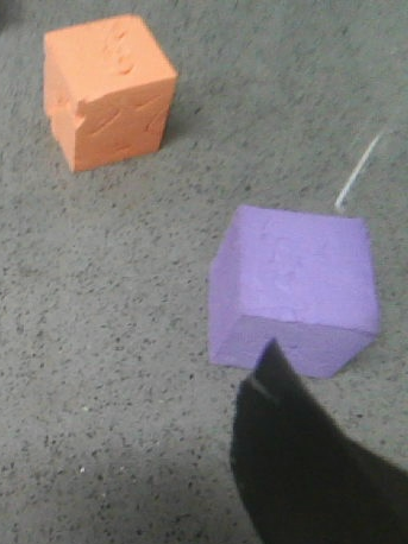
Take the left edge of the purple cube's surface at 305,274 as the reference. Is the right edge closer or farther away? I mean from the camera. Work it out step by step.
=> Normal (right, down, forward): [0.22, -0.50, -0.84]
Result: farther away
